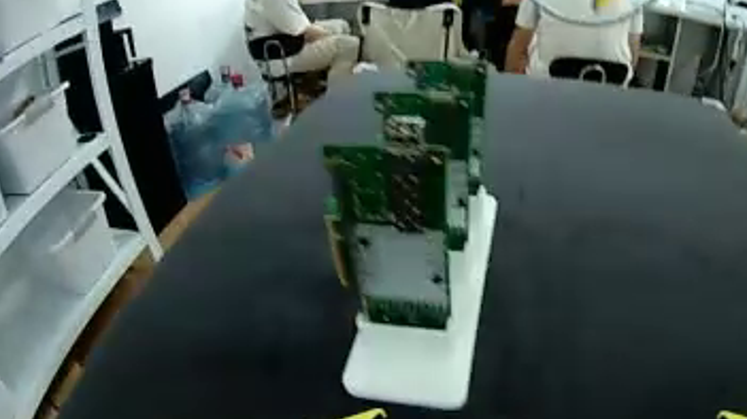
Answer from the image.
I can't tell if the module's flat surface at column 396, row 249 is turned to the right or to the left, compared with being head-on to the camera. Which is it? To the left.
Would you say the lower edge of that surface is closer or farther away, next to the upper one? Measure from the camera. Farther away.
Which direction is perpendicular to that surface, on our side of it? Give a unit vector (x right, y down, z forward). (-0.29, 0.53, -0.80)
